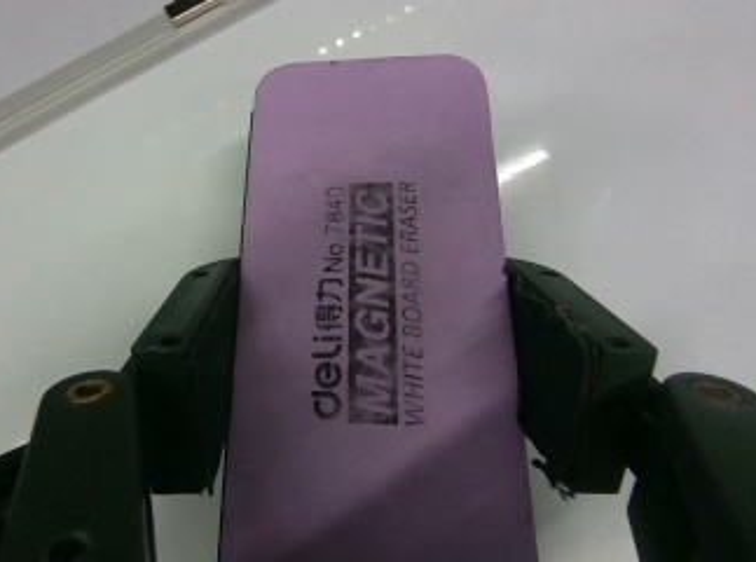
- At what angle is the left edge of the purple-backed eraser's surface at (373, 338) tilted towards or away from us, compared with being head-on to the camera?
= Towards us by 1 degree.
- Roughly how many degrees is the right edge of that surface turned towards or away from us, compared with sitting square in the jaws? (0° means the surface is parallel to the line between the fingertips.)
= Towards us by 4 degrees.
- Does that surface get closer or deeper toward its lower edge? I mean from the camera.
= Closer.
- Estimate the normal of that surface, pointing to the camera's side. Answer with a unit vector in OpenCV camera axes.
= [0.03, -0.31, -0.95]
